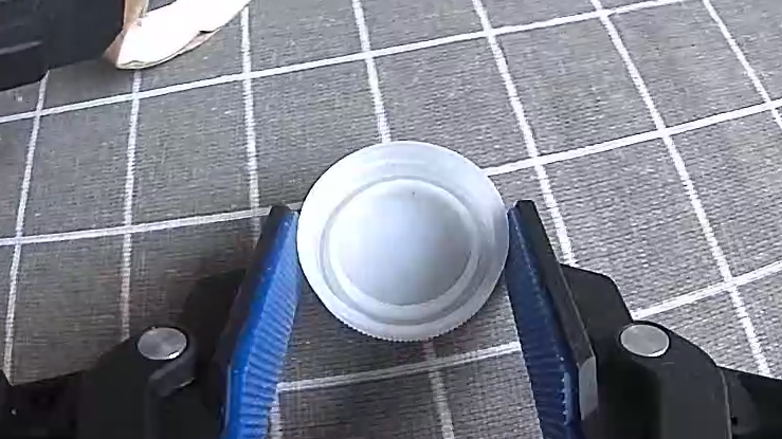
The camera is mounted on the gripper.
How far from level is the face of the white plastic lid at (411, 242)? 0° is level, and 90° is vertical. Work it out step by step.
Normal (right, down, forward): x=-0.03, y=-0.10, z=-0.99
Up: x=-0.10, y=-0.43, z=-0.90
Result: 20°
